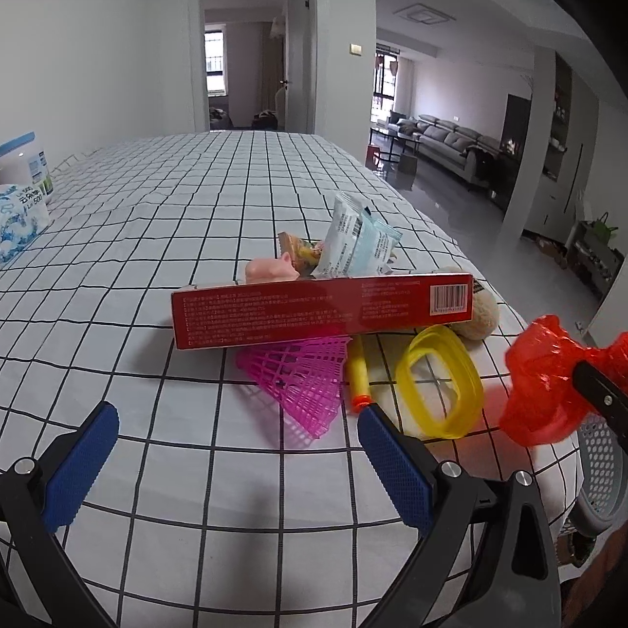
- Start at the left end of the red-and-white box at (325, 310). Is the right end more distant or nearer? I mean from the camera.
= more distant
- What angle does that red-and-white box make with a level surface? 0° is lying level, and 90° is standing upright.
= 3°
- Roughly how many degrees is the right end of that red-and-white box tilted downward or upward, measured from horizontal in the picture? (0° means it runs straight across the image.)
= 5° up
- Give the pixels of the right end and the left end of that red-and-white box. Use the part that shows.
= (474, 296) and (173, 324)
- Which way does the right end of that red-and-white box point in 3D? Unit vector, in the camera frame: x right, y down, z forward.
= (0.97, -0.09, 0.23)
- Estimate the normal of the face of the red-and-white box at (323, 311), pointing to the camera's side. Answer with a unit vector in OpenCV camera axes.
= (0.24, 0.16, -0.96)
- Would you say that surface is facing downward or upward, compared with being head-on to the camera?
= down
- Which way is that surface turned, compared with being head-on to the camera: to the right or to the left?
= right
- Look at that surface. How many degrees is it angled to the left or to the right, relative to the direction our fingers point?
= 1° left
